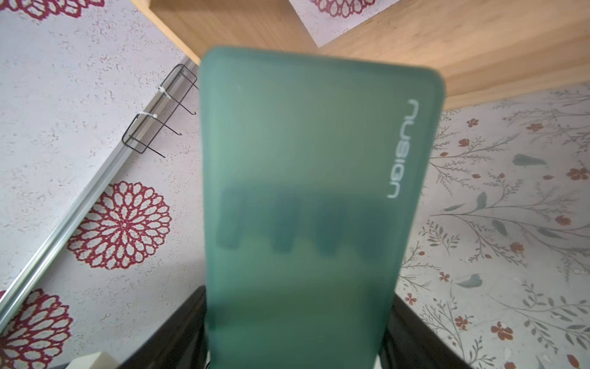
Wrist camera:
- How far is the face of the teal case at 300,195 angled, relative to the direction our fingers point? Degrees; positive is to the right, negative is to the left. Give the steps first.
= Normal (right, down, forward): (0.01, 0.27, -0.96)
Fingers: (0.00, -0.46, 0.89)
Result: 0
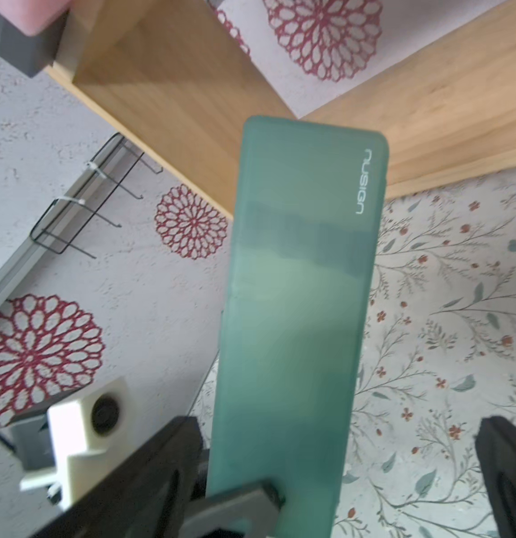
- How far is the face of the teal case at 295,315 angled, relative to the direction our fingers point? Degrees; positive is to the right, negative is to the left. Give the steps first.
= Normal (right, down, forward): (-0.30, 0.14, -0.94)
Fingers: (0.24, -0.46, 0.85)
Result: -3
